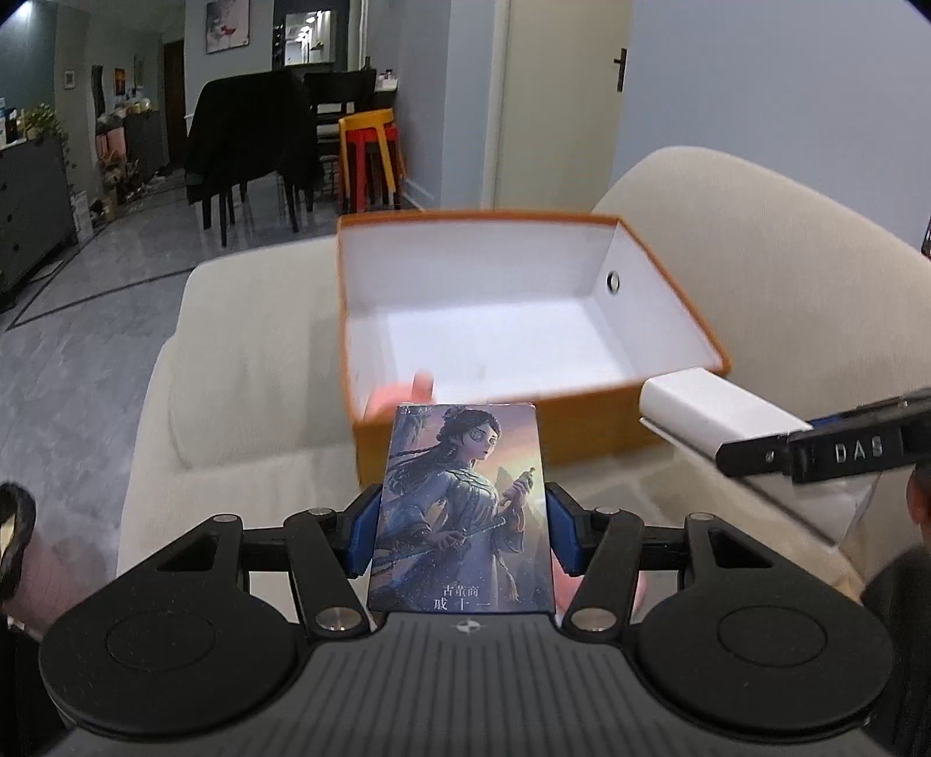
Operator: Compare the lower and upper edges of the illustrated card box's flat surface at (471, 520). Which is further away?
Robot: the upper edge
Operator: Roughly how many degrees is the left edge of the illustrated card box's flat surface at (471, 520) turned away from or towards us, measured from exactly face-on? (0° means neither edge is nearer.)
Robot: 0 degrees
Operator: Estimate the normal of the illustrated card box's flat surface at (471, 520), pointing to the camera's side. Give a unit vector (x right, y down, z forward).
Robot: [-0.01, -0.75, -0.67]
